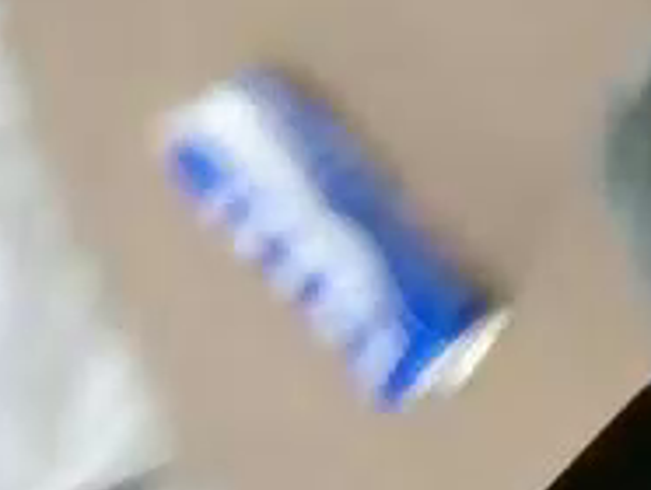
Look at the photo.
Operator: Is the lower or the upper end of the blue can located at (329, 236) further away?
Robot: Upper.
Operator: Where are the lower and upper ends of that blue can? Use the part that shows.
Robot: (465, 378) and (201, 85)
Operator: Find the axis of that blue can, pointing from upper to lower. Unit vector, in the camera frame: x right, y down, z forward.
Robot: x=0.66, y=0.70, z=-0.25
